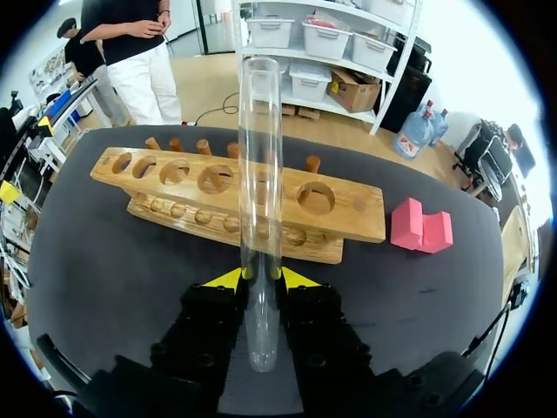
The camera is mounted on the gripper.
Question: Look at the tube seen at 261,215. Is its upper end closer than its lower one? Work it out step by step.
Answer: Ends: upper 261,57; lower 265,371
Axis, lower to upper (right, down, forward): [-0.01, -1.00, -0.09]
Result: Yes.

